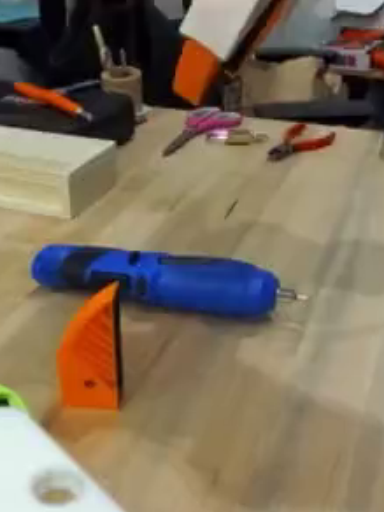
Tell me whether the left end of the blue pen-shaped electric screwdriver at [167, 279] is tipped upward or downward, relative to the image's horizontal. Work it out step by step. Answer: Ends: left [32, 258]; right [303, 300]
Result: upward
